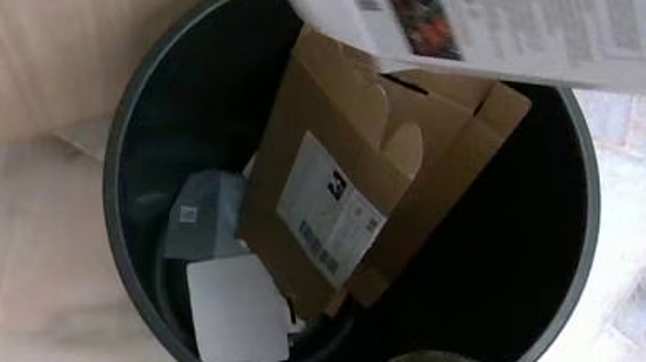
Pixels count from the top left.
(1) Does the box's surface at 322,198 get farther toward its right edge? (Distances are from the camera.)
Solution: No
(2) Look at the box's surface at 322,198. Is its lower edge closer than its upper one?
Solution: No
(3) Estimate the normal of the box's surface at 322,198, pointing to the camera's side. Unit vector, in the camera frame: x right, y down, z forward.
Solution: x=-0.79, y=0.32, z=-0.53
